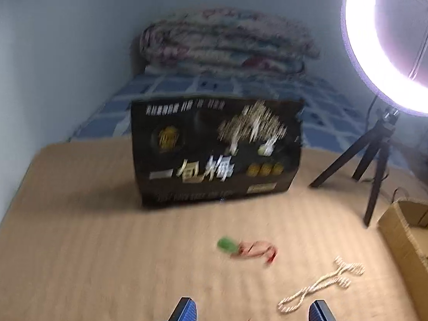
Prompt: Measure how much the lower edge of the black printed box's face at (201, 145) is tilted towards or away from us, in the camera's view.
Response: Away by 7 deg

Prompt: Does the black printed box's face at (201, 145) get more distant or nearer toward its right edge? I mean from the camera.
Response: More distant

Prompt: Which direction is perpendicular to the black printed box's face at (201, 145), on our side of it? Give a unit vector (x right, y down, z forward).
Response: [0.24, 0.18, -0.95]

